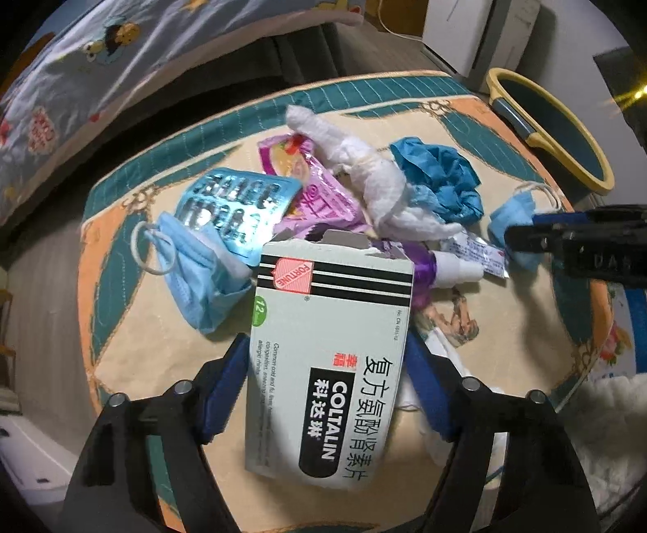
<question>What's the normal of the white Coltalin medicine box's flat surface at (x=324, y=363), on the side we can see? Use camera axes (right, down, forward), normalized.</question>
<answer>[-0.05, -0.12, -0.99]</answer>
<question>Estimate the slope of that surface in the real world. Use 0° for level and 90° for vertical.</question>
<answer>14°</answer>
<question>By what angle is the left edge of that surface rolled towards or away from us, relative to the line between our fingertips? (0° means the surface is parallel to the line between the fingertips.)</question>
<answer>away by 3°</answer>
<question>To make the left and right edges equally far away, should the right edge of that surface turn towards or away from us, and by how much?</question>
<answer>turn it away from us by 3°</answer>
